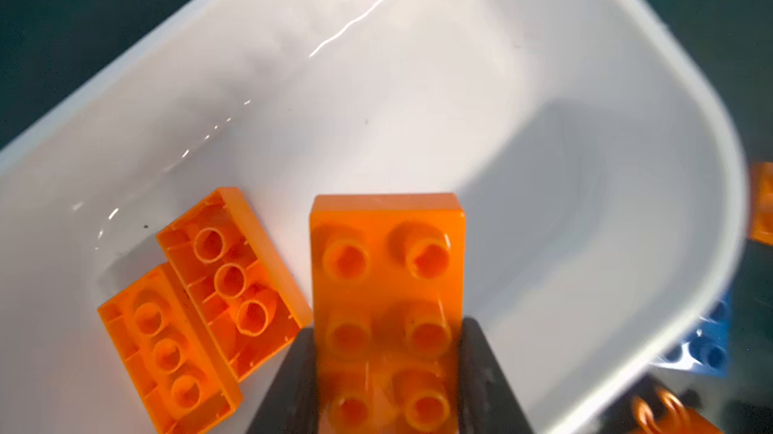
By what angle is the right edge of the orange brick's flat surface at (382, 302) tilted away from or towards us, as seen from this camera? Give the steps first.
Normal (right, down, forward): x=-0.02, y=0.31, z=-0.95
Result: towards us by 2°
